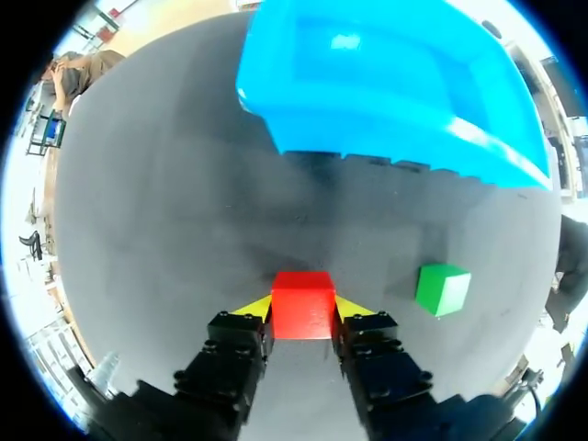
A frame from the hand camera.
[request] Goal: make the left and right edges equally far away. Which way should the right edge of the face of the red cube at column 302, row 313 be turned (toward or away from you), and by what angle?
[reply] 0 degrees
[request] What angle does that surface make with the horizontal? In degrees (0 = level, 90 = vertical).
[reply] 5 degrees
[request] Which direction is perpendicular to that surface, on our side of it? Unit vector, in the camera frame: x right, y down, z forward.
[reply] (-0.04, -0.03, -1.00)
